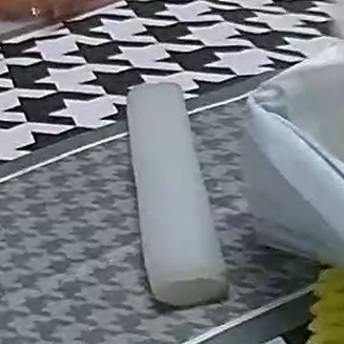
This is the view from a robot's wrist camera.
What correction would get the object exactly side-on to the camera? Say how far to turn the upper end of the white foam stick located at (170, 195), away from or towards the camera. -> turn it towards the camera by 55°
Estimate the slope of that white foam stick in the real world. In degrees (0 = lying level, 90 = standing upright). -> 0°
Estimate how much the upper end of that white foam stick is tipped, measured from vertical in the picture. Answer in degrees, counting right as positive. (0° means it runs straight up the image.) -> -11
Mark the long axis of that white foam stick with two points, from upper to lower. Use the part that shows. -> (152, 81) and (195, 308)
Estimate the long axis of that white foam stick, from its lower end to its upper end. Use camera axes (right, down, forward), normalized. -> x=-0.12, y=-0.57, z=0.81
